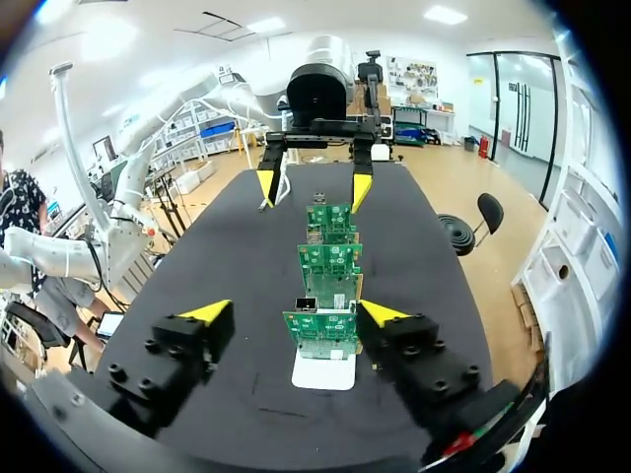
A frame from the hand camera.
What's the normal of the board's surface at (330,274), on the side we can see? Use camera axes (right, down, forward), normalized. (-0.11, 0.64, -0.76)
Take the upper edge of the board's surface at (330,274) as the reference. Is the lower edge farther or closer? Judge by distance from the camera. Farther.
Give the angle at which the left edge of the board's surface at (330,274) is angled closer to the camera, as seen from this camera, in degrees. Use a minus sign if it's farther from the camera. -6
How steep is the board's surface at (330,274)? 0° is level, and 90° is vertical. 90 degrees.
